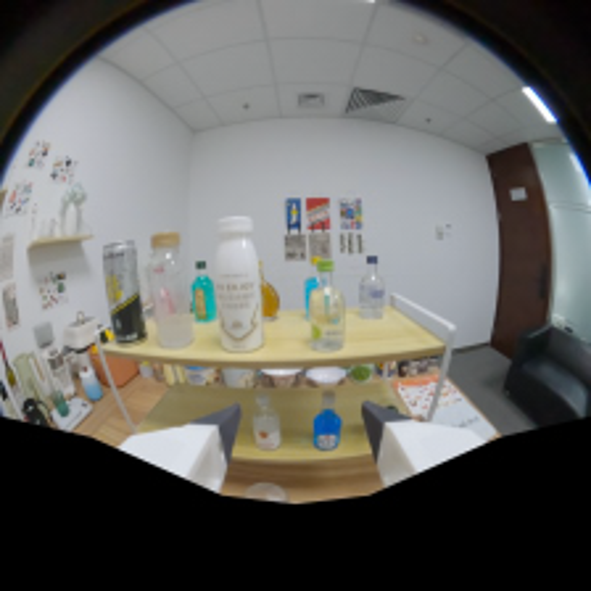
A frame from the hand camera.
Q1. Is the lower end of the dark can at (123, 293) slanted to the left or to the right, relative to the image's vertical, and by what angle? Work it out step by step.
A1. Ends: lower (132, 343); upper (119, 242)
Result: to the right by 7 deg

